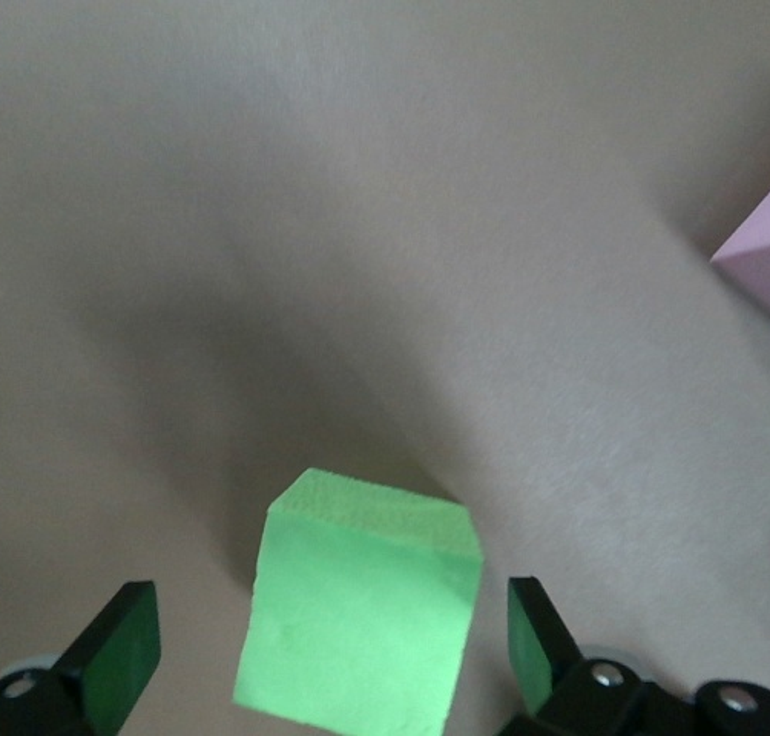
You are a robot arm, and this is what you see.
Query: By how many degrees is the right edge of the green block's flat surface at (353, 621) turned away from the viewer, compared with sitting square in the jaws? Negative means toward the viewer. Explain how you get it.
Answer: Normal (right, down, forward): (-0.06, 0.03, -1.00)
Line between the fingertips: (1.00, -0.01, 0.03)
Result: -5
